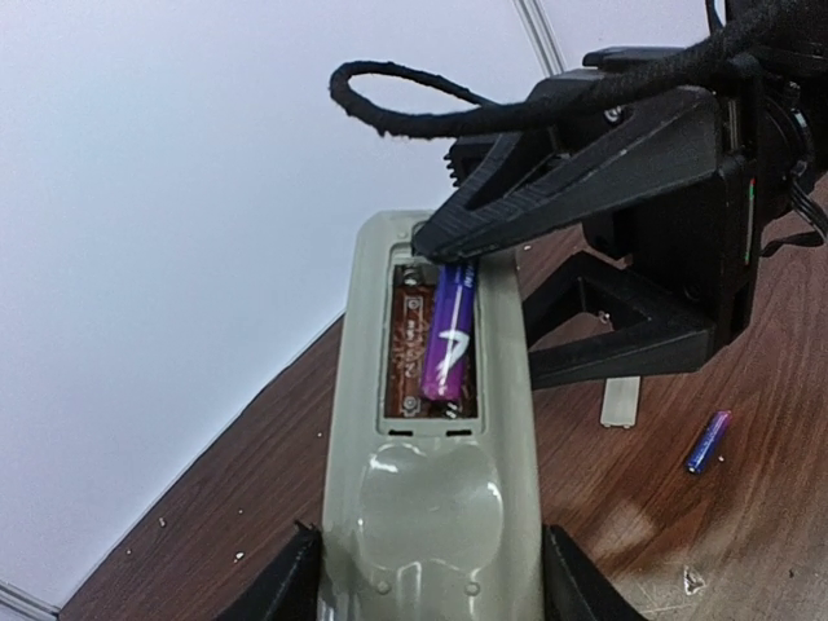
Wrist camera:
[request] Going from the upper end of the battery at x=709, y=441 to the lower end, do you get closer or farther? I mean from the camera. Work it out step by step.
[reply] Ends: lower x=689, y=472; upper x=727, y=409
Axis, upper to lower (right, down, forward): (-0.71, 0.66, -0.25)
Result: closer
